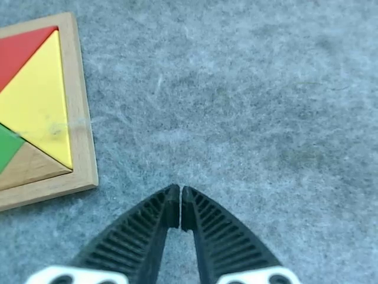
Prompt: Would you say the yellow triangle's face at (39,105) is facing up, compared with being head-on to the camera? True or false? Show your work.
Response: Normal (right, down, forward): (-0.06, -0.29, -0.95)
Result: True.

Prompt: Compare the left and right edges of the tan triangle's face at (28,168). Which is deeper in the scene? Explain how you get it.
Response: Normal (right, down, forward): (-0.09, -0.27, -0.96)
Result: Left.

